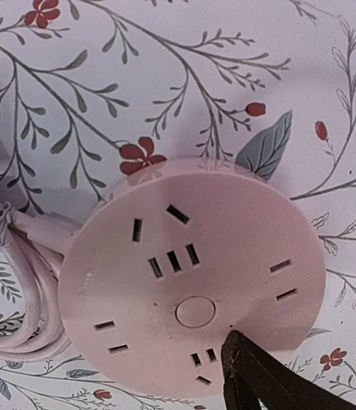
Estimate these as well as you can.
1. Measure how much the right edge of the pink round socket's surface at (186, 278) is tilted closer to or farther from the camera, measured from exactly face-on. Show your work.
Normal (right, down, forward): (0.07, 0.28, -0.96)
Result: 6 degrees farther.
